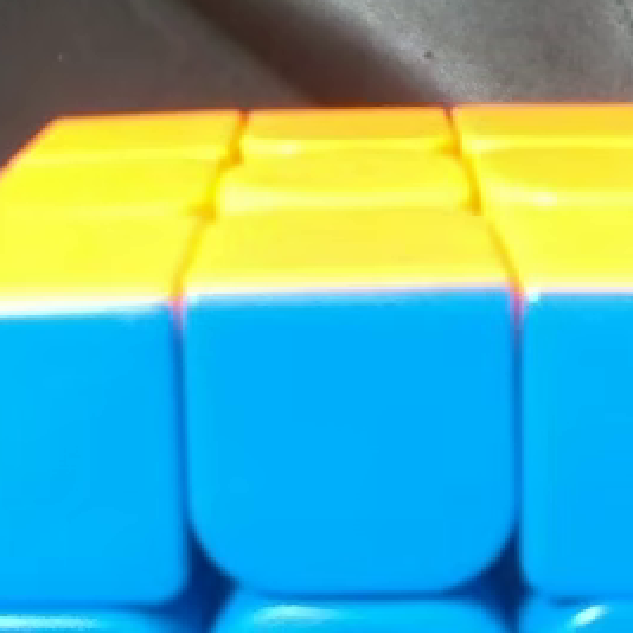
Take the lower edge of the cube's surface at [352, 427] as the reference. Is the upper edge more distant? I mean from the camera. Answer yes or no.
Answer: no
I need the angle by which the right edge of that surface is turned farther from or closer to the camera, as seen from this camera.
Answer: closer by 1°
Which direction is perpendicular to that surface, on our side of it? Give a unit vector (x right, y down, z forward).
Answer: (-0.04, 0.32, -0.95)
